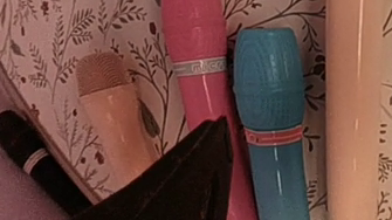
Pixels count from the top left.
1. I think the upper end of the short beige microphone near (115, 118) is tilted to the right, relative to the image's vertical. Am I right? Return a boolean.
false
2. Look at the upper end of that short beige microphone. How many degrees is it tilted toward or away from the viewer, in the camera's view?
toward by 7 degrees
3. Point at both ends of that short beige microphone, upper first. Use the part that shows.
(94, 53) and (141, 181)
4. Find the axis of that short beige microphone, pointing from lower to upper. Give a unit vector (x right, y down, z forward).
[-0.33, -0.93, -0.15]
